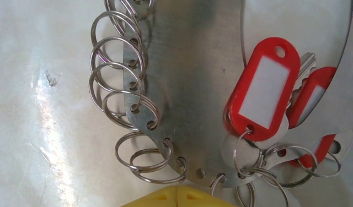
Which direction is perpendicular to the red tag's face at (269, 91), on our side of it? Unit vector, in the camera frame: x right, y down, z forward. [0.06, -0.15, -0.99]
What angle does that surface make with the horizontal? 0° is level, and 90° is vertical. 3 degrees
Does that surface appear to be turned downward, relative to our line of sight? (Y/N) N
